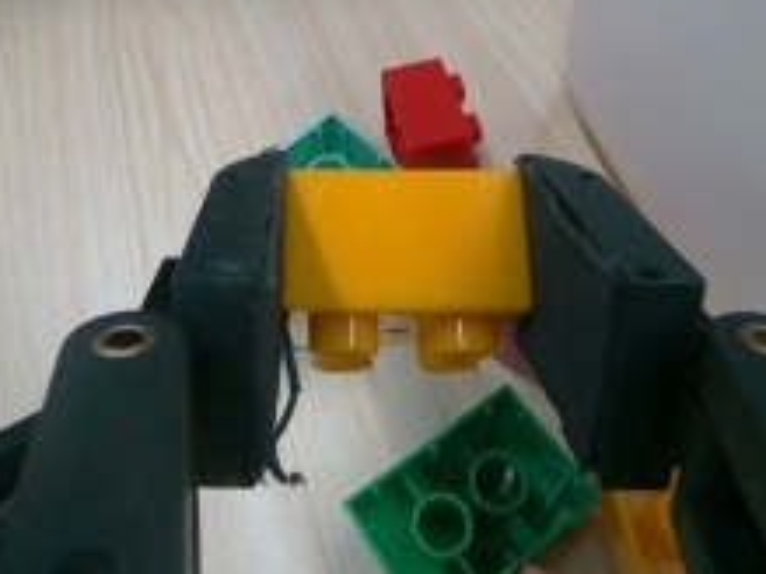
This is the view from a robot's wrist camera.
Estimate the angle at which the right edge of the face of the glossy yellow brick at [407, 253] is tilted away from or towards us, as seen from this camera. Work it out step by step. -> Normal (right, down, forward): [0.03, -0.17, -0.98]
Result: away from us by 4 degrees
